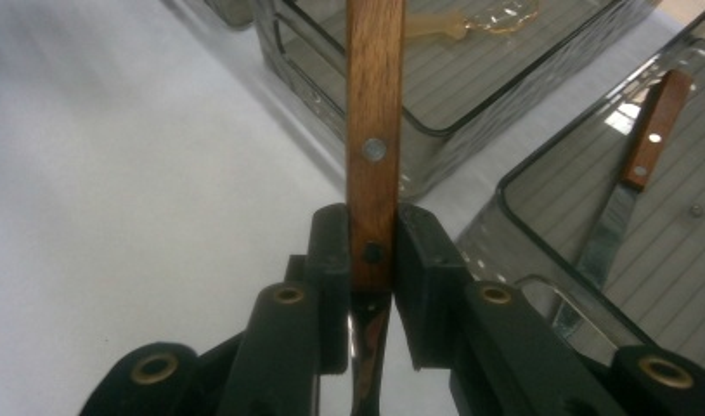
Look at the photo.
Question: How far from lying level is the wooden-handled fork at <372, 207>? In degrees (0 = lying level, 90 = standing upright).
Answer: 29°

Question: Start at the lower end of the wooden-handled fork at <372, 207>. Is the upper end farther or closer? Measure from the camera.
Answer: closer

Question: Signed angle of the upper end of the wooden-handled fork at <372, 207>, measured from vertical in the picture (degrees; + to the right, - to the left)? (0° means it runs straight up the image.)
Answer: 1

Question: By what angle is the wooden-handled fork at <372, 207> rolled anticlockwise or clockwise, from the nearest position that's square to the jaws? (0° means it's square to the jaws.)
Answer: 0°

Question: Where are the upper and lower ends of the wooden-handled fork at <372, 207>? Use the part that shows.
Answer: <376, 0> and <368, 414>

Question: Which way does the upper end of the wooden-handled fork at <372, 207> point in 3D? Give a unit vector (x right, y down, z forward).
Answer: x=0.01, y=-0.99, z=-0.12

